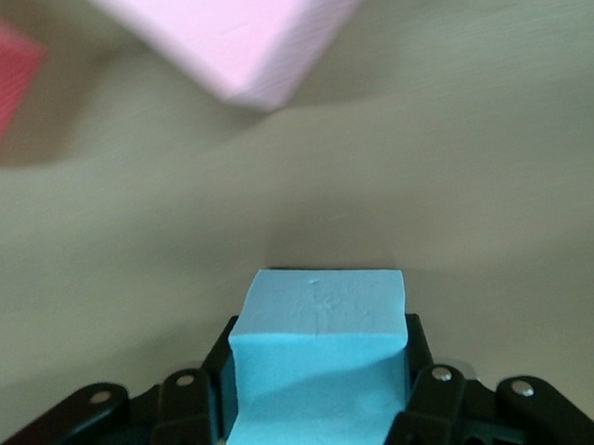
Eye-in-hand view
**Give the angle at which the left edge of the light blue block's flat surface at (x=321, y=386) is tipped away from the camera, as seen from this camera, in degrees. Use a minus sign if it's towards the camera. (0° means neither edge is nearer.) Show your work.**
Normal (right, down, forward): [-0.15, 0.21, -0.97]
Result: 6

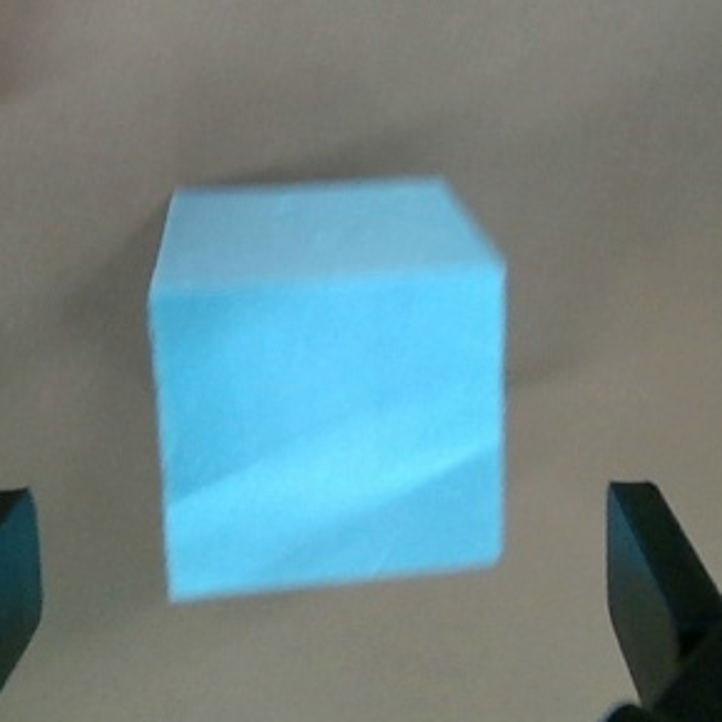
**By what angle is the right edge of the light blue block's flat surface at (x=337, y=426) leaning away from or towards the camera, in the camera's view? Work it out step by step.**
Normal (right, down, forward): [0.11, 0.43, -0.90]
Result: 6 deg away

